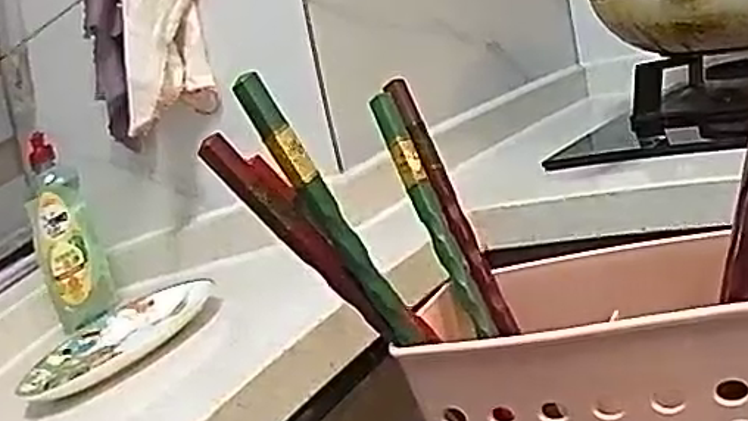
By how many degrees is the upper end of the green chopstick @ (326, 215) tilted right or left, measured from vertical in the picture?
left by 33°
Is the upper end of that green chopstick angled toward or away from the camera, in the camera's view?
toward
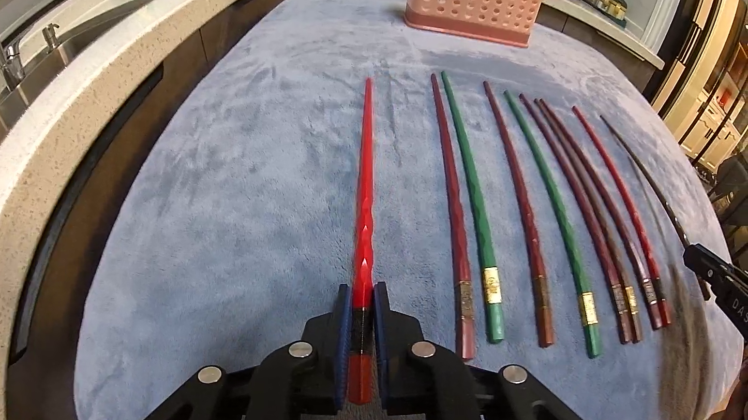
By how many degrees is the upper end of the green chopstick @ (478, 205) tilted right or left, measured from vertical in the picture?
left by 11°
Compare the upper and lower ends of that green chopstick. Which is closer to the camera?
lower
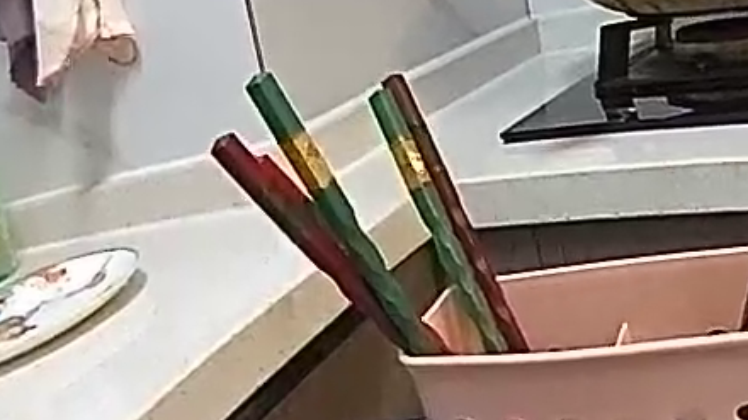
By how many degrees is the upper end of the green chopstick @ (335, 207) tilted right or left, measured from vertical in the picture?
left by 32°
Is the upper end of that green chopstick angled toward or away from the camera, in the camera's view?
toward
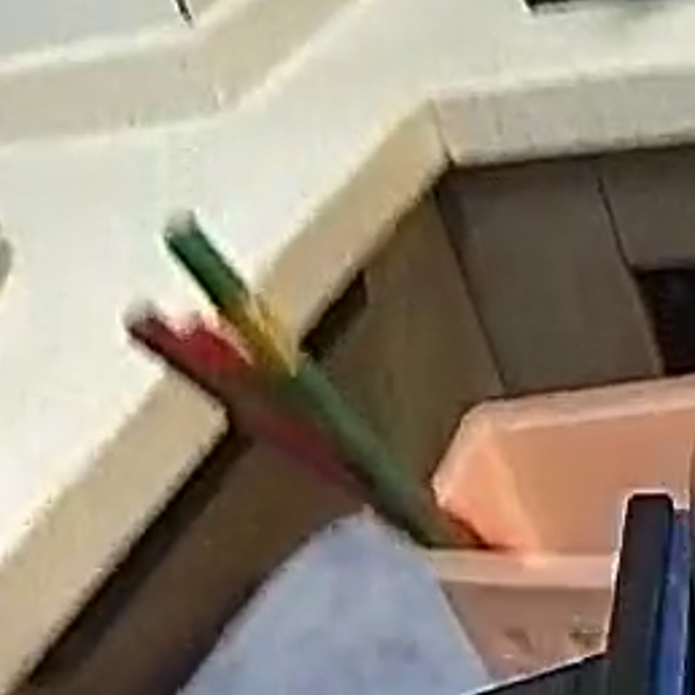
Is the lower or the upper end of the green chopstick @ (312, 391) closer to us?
upper
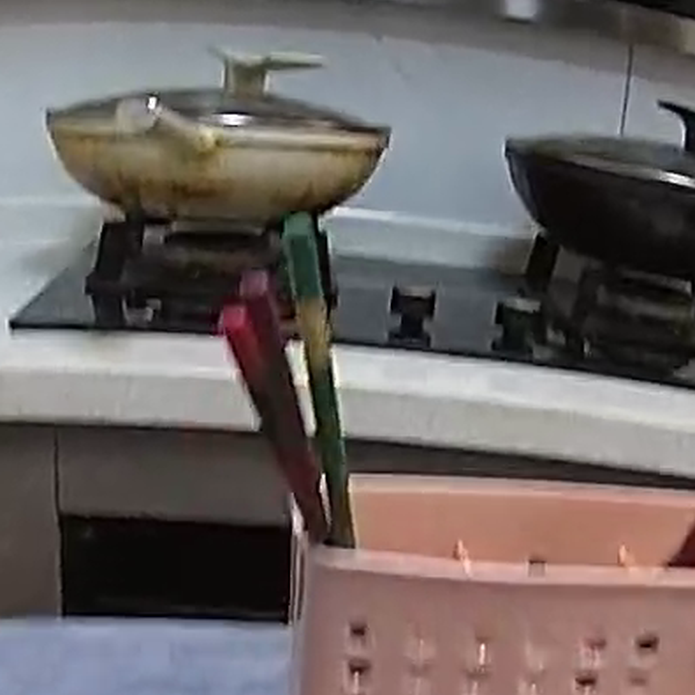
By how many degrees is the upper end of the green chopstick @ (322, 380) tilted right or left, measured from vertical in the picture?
left by 8°
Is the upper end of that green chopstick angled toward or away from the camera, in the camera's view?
toward
